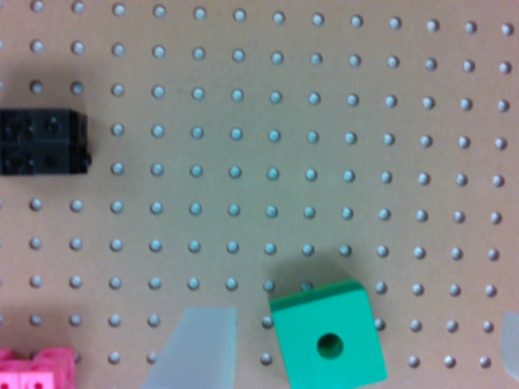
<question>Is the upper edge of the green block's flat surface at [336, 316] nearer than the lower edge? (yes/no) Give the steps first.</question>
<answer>Normal (right, down, forward): [0.04, 0.07, -1.00]
Result: Yes.</answer>
